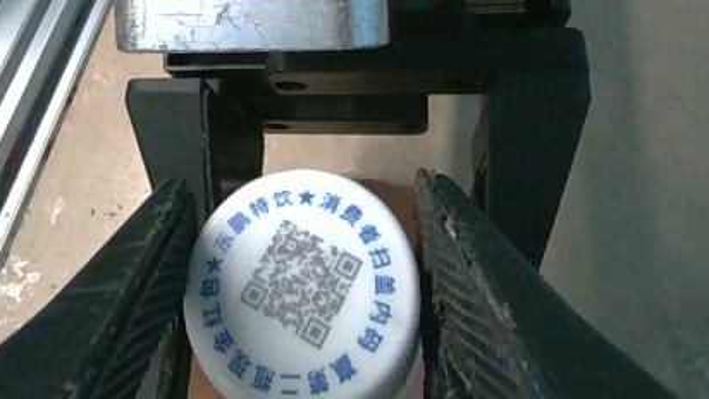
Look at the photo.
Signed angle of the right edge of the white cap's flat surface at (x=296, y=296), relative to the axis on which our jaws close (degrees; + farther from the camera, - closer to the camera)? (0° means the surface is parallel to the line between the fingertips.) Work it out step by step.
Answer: Normal (right, down, forward): [-0.01, -0.14, -0.99]
Line between the fingertips: [1.00, -0.02, 0.06]
Result: -4
